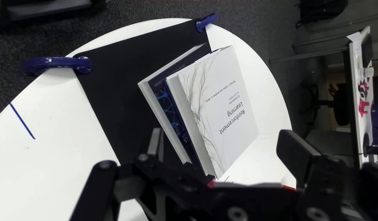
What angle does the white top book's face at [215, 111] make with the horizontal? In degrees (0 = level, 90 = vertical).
2°
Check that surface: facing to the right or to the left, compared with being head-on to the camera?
right
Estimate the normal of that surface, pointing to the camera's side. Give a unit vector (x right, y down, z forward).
(0.67, -0.01, -0.74)
